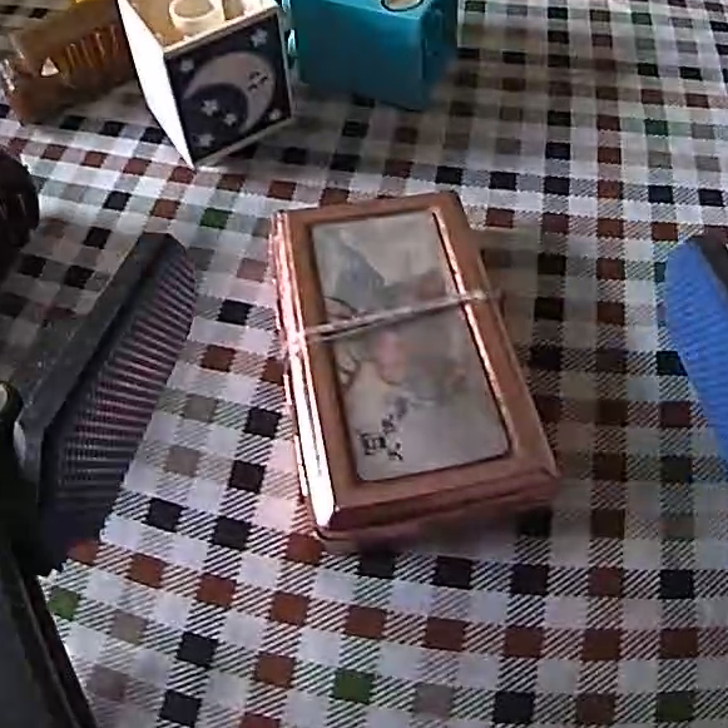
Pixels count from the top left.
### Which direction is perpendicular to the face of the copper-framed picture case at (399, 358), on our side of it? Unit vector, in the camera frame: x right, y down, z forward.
[-0.04, -0.48, -0.87]

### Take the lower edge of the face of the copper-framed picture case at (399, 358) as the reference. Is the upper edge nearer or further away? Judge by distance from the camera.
Further away.

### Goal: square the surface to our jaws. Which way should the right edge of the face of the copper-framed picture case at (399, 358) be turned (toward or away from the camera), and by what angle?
Turn it toward the camera by 1 deg.

